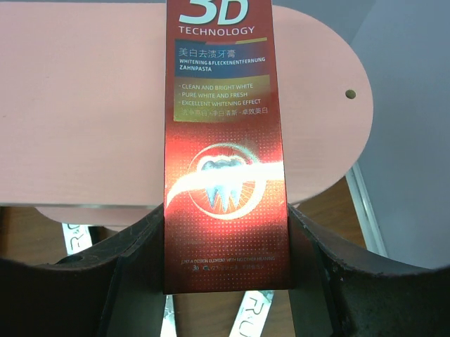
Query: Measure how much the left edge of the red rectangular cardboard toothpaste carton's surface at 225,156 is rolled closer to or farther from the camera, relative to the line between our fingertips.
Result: 1° closer to the camera.
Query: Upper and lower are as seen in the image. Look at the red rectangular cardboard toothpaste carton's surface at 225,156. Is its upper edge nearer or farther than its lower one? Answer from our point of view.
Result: Farther.
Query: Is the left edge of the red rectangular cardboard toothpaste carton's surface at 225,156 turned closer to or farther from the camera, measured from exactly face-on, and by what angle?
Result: 0°.
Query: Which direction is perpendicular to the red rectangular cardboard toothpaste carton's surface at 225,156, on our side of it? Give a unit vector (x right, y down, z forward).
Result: [0.00, -0.22, -0.98]
